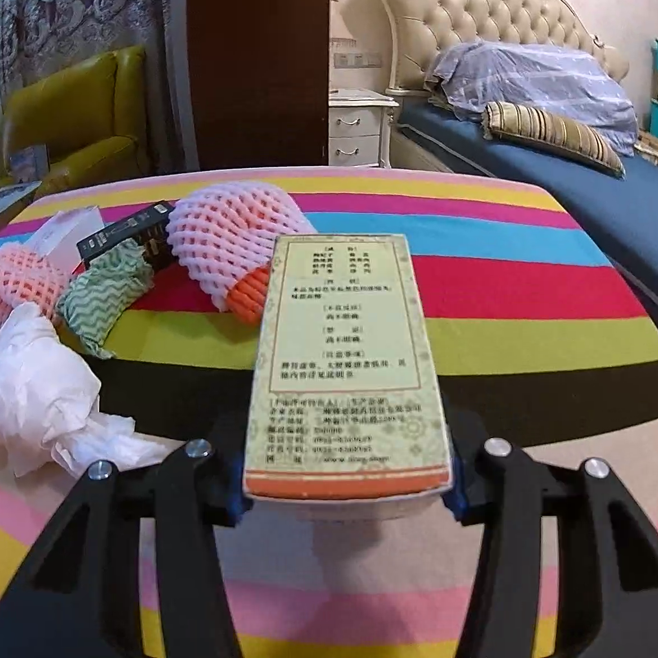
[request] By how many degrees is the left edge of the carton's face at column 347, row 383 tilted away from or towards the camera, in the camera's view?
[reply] 0°.
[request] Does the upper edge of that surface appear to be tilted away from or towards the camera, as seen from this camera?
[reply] Away from the camera.
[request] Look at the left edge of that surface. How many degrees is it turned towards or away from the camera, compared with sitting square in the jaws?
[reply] 0°.
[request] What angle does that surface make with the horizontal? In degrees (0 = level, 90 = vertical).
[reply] 3°.
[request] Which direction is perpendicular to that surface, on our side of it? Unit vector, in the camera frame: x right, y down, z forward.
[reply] x=-0.04, y=-0.65, z=-0.76
